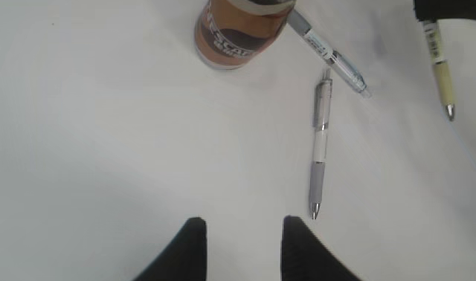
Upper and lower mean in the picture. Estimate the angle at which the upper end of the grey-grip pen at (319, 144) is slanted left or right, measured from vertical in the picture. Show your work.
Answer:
Ends: upper (326, 68); lower (313, 219)
Result: 5° right
